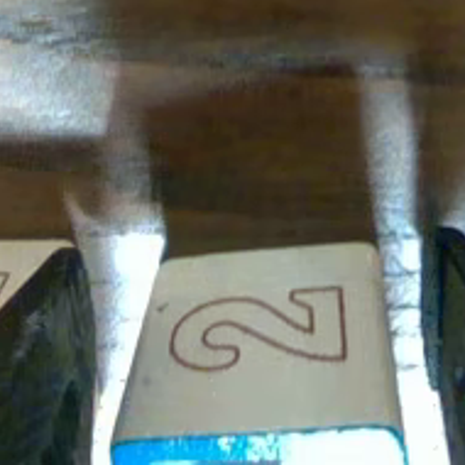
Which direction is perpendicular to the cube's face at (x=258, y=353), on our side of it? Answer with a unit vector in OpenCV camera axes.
x=-0.11, y=-0.82, z=-0.56
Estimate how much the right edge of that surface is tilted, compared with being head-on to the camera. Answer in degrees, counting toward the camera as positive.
8
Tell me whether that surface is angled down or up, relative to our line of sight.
Up.
